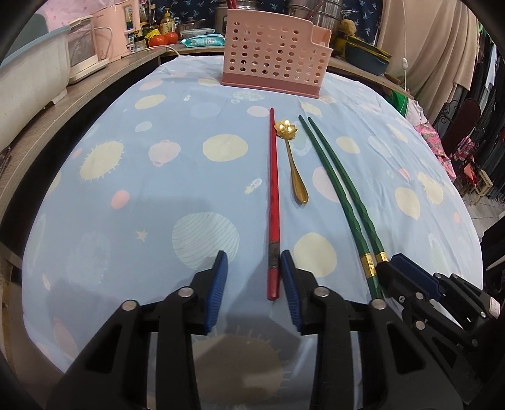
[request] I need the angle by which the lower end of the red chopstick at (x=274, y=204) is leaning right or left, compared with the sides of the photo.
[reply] 0 deg
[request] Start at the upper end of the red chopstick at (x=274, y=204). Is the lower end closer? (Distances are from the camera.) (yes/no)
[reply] Yes
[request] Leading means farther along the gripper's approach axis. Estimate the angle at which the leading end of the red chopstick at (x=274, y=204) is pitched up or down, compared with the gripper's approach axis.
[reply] 40 deg up
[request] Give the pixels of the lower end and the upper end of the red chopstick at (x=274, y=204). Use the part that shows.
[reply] (x=272, y=301) and (x=271, y=107)
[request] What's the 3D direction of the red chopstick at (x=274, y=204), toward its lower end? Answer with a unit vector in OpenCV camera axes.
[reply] x=-0.06, y=0.82, z=-0.57
